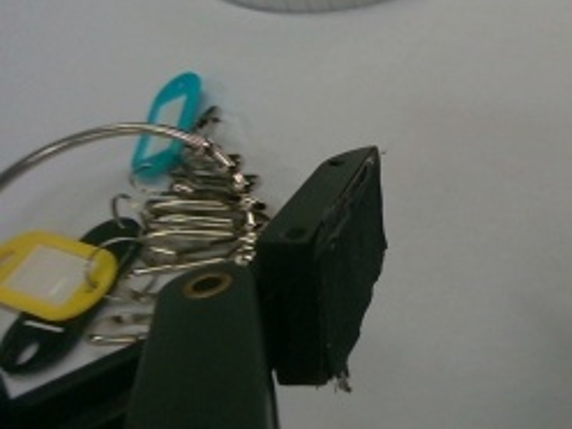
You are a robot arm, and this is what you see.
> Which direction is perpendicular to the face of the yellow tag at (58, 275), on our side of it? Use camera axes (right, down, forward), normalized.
(-0.40, -0.53, -0.75)
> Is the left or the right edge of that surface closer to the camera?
The right edge
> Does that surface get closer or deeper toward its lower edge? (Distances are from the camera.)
Closer
